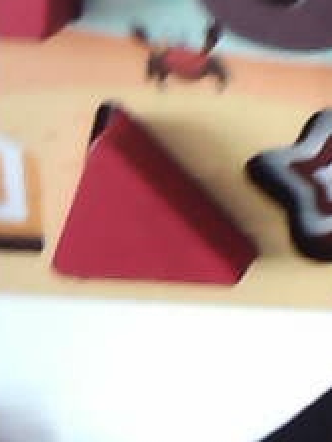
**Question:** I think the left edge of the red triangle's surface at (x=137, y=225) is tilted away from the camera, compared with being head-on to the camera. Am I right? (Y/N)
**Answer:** Y

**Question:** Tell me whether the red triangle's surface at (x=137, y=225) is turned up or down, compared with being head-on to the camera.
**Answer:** down

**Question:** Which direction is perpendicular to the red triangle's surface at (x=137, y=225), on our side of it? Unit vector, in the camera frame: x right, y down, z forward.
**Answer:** [-0.42, 0.60, -0.68]

